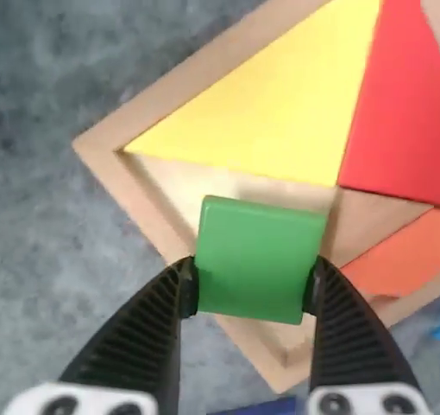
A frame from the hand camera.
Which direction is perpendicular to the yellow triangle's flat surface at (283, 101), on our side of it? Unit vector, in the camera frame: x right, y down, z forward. [0.00, 0.29, -0.96]
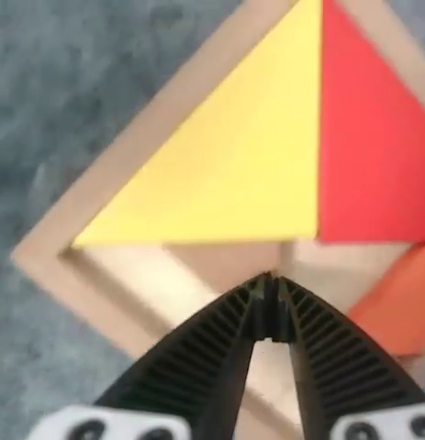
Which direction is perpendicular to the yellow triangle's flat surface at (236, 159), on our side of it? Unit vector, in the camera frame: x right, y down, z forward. [-0.09, 0.16, -0.98]
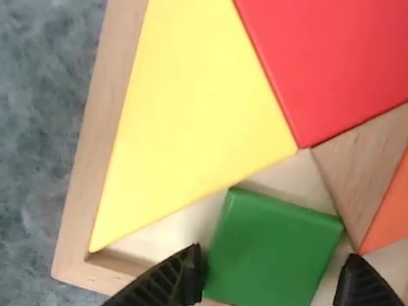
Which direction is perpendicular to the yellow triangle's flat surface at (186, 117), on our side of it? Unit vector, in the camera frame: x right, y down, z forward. [-0.10, 0.18, -0.98]
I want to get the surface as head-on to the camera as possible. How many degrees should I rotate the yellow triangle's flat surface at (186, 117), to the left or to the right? Turn it 8° to the right.
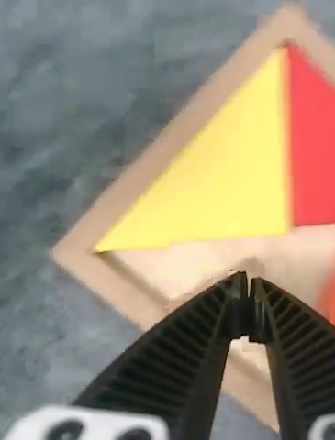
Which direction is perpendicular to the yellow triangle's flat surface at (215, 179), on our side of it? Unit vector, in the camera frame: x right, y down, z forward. [-0.11, 0.03, -0.99]
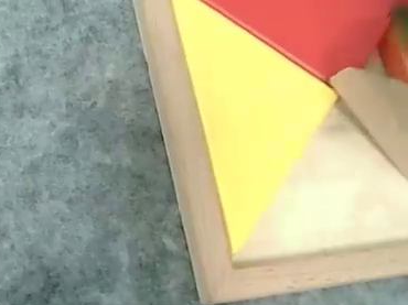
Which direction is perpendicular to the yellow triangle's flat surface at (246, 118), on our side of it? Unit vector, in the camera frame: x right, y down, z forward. [0.33, -0.38, -0.87]
